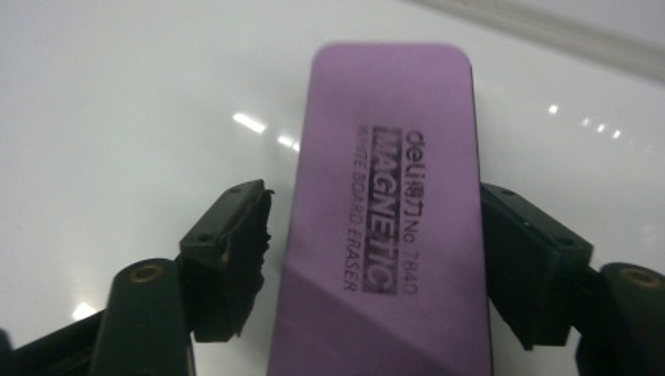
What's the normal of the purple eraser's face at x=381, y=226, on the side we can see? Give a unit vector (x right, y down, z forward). [-0.06, -0.35, -0.94]
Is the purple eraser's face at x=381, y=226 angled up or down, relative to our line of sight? Up.
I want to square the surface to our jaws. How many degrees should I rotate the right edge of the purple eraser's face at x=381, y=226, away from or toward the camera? Turn it 4 deg away from the camera.
